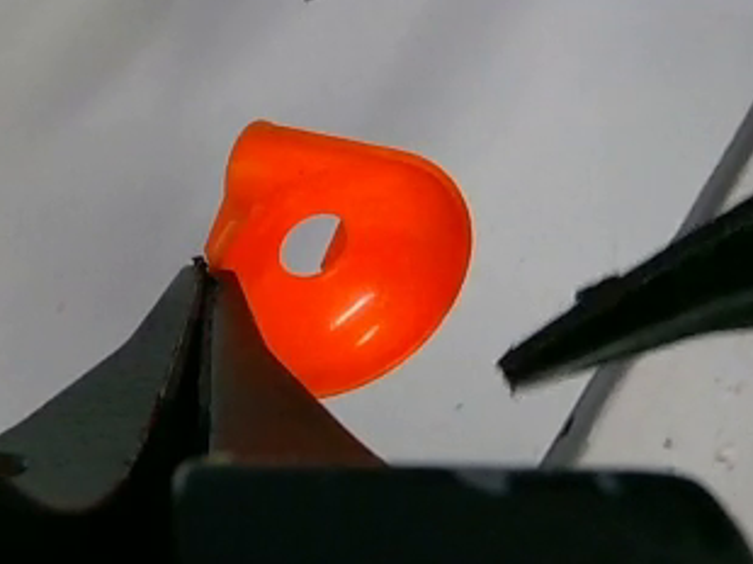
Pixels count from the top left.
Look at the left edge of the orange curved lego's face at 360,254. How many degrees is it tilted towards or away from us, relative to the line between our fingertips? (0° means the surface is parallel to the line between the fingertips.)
towards us by 17°
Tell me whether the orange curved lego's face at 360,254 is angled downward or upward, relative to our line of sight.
downward
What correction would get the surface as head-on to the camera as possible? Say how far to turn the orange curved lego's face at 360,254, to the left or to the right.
turn it to the left by 25°
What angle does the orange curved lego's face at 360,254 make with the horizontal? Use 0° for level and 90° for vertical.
27°
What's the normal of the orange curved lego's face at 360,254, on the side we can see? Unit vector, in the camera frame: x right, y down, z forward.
x=0.39, y=0.47, z=-0.79
